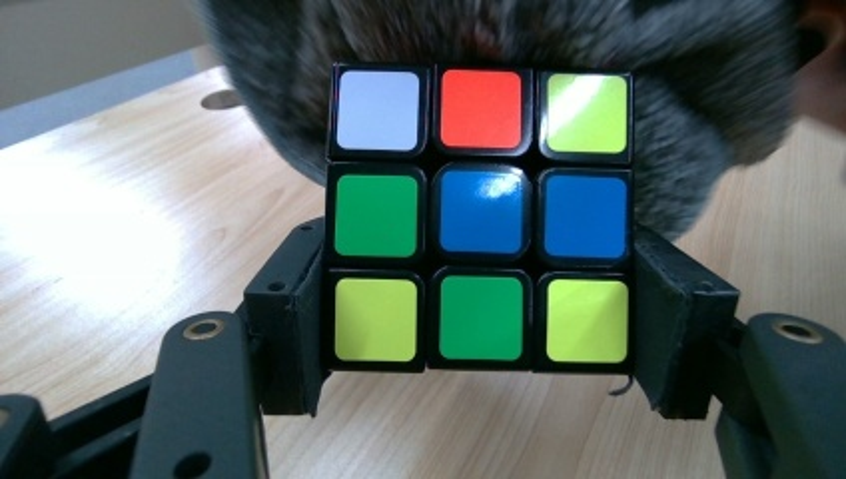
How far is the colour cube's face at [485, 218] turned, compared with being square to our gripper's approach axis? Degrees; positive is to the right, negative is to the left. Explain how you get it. Normal (right, down, forward): x=-0.02, y=-0.02, z=-1.00
Fingers: x=0.00, y=-0.30, z=0.95
Result: -1
